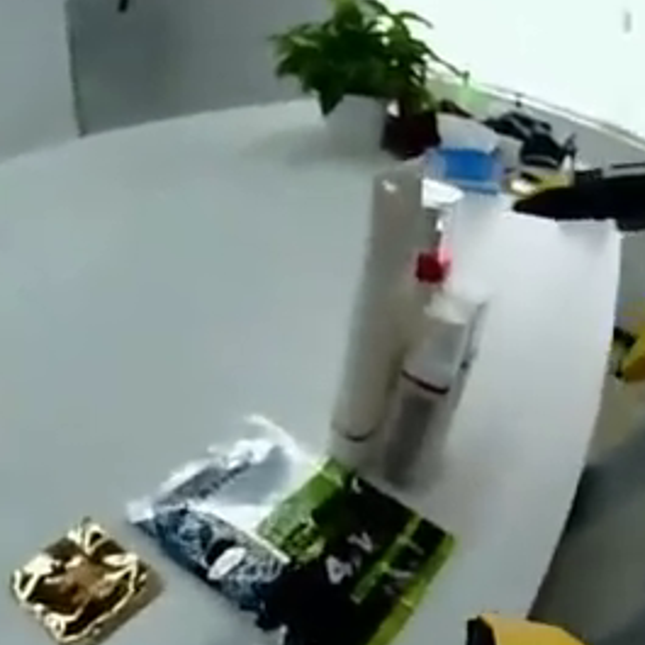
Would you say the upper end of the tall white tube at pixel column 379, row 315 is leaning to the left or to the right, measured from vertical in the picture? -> to the right
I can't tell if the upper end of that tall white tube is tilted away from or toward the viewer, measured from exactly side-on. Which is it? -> toward the viewer
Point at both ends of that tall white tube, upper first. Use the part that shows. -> column 404, row 163 and column 343, row 465
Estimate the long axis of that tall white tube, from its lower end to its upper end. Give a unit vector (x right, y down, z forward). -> x=0.13, y=-0.85, z=-0.51
